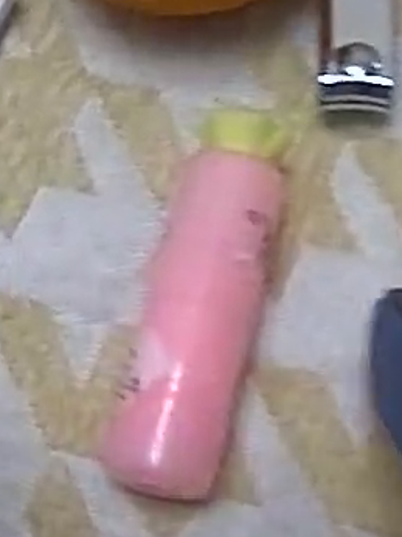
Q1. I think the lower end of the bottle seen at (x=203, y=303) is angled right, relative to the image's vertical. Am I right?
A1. No.

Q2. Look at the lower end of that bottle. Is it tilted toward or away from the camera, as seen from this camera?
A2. Toward the camera.

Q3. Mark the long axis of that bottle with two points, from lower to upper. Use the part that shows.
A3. (x=156, y=497) and (x=248, y=109)

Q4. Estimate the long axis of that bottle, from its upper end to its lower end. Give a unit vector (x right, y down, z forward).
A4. (-0.22, 0.92, -0.34)

